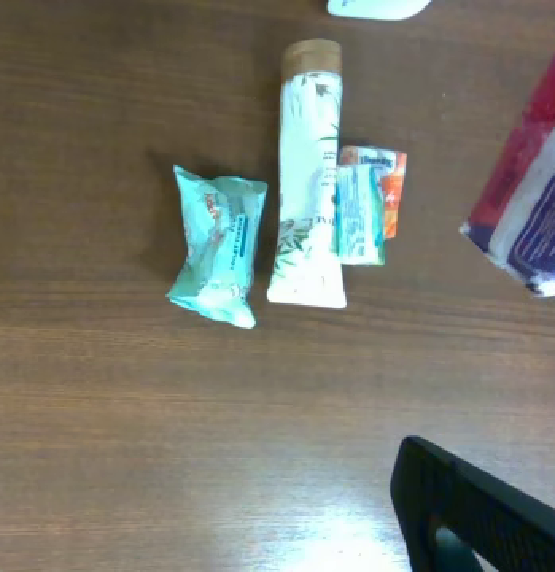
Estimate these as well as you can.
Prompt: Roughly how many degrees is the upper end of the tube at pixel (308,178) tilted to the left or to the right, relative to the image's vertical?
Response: to the right by 3 degrees

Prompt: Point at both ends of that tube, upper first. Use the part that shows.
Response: (315,39) and (301,305)

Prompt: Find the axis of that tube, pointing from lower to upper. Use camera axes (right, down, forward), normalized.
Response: [0.05, -1.00, 0.06]

